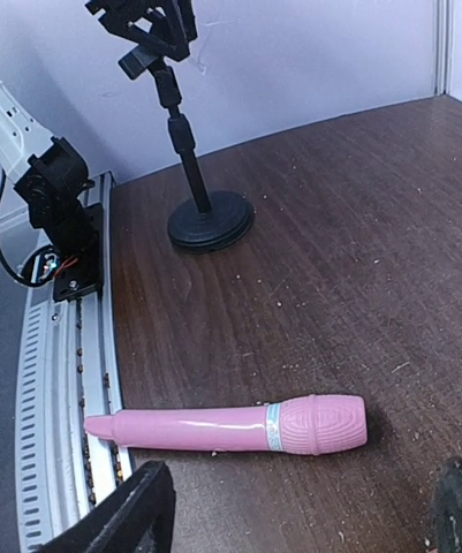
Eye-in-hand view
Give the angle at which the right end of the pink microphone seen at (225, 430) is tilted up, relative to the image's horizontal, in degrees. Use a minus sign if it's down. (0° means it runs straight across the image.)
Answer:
1
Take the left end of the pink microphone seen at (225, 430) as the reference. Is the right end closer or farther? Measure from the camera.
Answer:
closer
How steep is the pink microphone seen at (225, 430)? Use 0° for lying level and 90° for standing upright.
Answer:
6 degrees
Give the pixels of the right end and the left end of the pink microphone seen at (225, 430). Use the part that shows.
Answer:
(365, 420) and (84, 427)
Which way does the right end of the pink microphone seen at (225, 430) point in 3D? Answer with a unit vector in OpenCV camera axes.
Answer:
x=0.94, y=-0.14, z=-0.31
